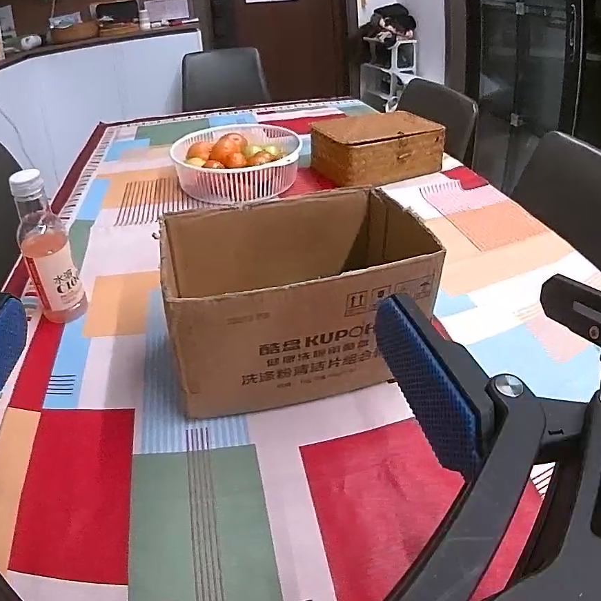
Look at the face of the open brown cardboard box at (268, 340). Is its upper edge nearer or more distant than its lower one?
nearer

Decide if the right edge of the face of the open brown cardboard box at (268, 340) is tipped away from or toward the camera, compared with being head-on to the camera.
away

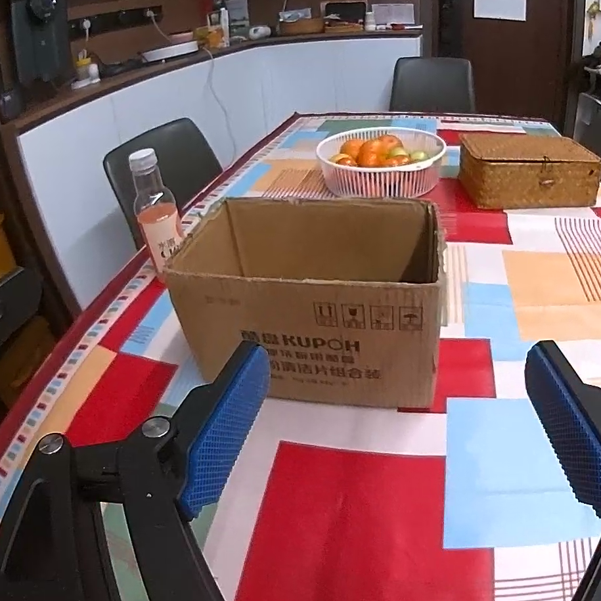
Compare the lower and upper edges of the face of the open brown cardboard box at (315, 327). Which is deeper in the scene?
lower

